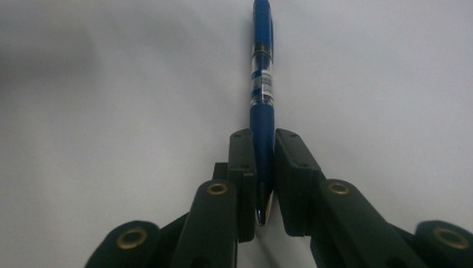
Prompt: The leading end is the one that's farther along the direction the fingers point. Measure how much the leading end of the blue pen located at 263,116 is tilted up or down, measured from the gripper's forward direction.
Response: 45° up

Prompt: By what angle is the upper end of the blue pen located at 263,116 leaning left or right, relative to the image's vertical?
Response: 1° left

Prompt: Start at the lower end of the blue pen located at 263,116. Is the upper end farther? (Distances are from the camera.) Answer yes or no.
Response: yes

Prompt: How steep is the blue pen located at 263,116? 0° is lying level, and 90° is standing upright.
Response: 3°

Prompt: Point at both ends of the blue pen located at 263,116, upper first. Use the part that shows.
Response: 261,0 and 264,225

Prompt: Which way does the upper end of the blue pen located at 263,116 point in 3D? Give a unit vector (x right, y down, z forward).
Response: x=0.04, y=-0.88, z=0.47

